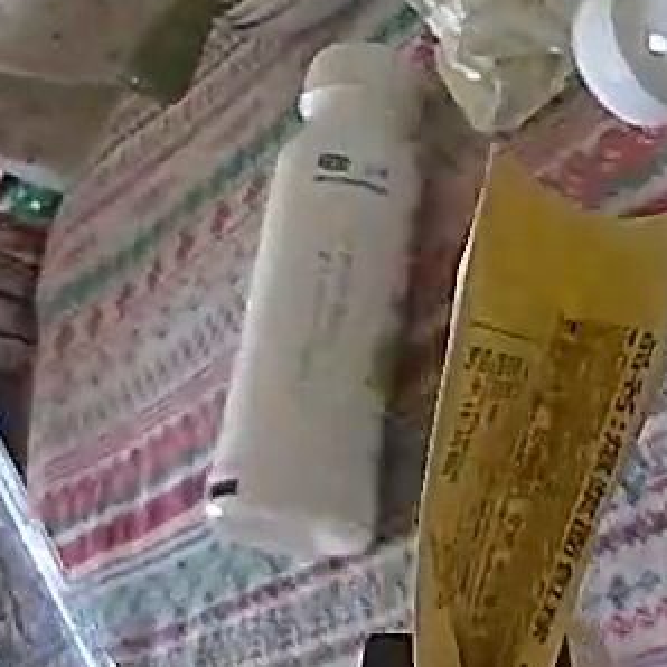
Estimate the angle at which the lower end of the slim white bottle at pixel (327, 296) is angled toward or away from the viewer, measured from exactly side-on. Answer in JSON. {"direction": "toward", "degrees": 25}
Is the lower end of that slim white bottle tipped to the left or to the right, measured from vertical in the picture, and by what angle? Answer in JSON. {"direction": "left", "degrees": 9}
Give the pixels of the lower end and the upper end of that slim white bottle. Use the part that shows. (285, 562) and (373, 31)
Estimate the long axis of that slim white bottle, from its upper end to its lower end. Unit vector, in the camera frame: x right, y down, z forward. [-0.15, 0.91, -0.39]
